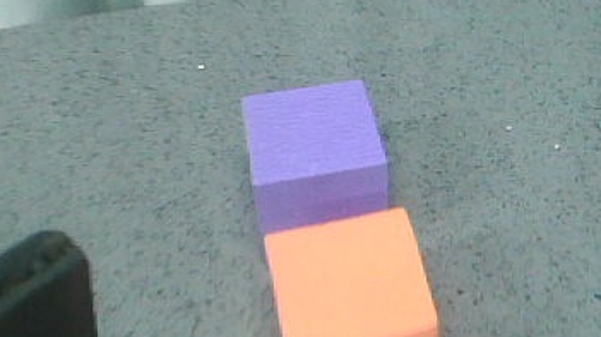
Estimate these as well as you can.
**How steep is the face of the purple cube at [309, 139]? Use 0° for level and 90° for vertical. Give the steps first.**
Normal (right, down, forward): (-0.08, -0.68, -0.73)
Up: (-0.09, -0.68, -0.73)
Result: 0°

